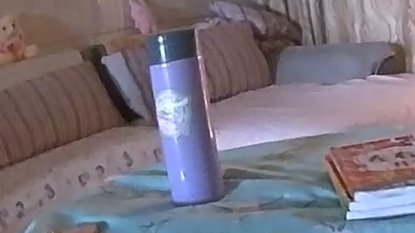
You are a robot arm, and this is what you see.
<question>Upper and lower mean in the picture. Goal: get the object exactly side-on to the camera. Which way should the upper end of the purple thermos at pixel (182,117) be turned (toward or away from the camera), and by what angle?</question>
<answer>Turn it 6 degrees away from the camera.</answer>
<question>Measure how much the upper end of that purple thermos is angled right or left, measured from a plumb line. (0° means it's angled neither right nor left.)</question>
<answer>0 degrees.</answer>
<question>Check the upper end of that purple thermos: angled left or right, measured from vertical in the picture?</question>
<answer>Left.</answer>
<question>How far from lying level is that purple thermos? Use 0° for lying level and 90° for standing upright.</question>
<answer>87 degrees.</answer>
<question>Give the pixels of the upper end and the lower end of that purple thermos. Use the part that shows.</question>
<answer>(168,30) and (200,204)</answer>
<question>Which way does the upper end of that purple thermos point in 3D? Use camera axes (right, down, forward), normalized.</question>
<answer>[-0.19, -0.98, -0.11]</answer>
